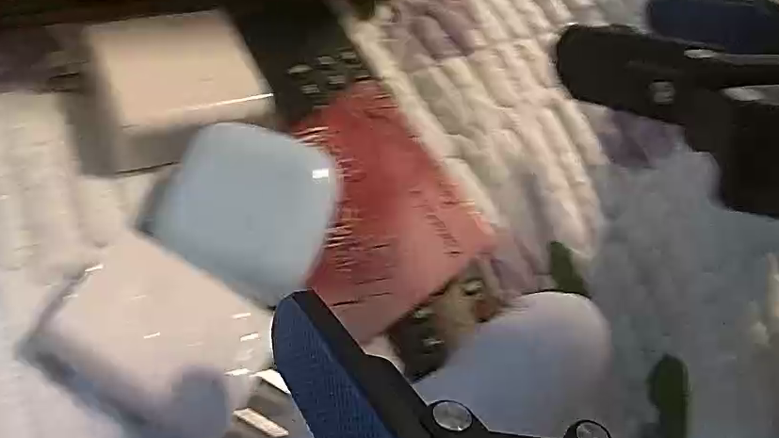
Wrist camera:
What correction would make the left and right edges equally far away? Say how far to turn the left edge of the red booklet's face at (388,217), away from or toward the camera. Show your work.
Normal (right, down, forward): x=0.19, y=-0.32, z=-0.93
Result: turn it 12 degrees away from the camera
